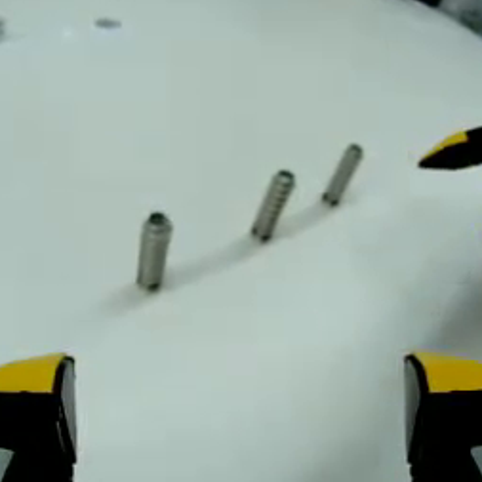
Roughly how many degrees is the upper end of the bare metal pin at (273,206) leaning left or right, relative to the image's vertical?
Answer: 24 degrees right.
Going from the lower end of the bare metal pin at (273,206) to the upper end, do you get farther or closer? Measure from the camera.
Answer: Closer.
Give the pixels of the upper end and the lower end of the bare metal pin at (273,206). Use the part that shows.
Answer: (287,172) and (258,240)
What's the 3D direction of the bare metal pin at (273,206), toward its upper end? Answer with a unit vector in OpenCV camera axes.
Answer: (0.26, -0.65, -0.71)
